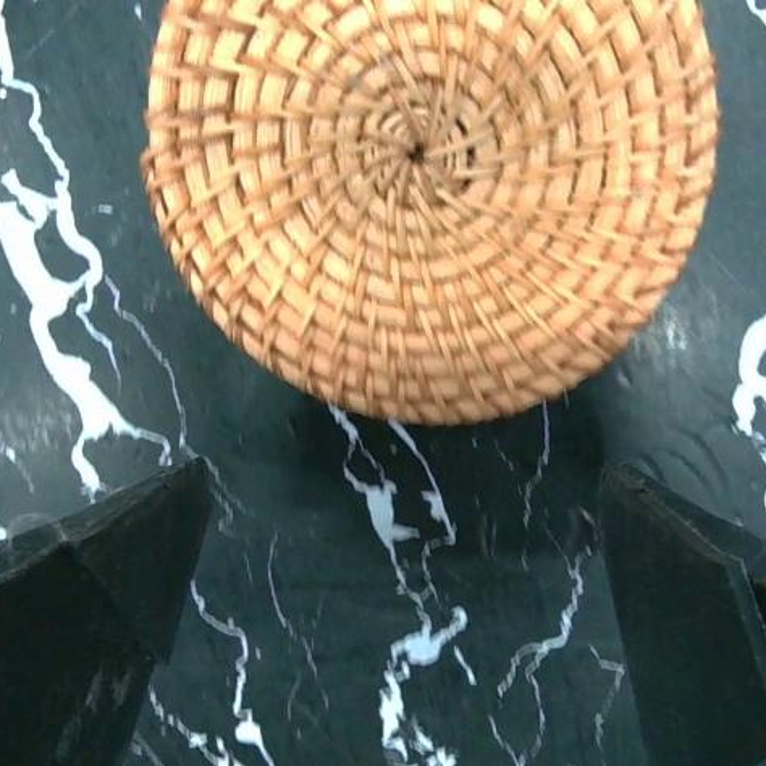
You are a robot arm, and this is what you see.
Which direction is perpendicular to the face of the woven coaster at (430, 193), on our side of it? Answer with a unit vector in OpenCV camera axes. x=-0.12, y=0.32, z=-0.94
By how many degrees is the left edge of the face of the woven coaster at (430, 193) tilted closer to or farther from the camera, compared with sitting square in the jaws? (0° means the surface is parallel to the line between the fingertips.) farther by 4°
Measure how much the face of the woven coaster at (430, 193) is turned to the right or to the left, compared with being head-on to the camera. left by 3°
